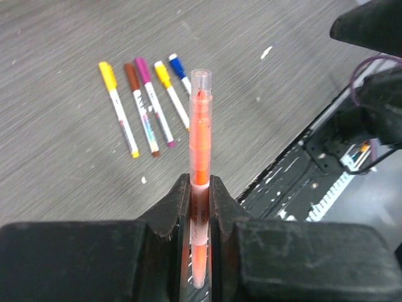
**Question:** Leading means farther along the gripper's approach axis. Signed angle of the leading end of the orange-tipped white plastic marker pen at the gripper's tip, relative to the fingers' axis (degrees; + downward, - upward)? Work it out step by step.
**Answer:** Ends: upper (200,70); lower (198,287)
Axis, lower to upper (right, down, forward): [0.01, -0.85, -0.52]
Fingers: [0.01, -0.77, 0.64]
Result: -71

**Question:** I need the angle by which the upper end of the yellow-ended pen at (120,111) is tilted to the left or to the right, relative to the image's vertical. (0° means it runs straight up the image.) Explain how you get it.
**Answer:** Ends: upper (103,61); lower (136,157)
Result: 19° left

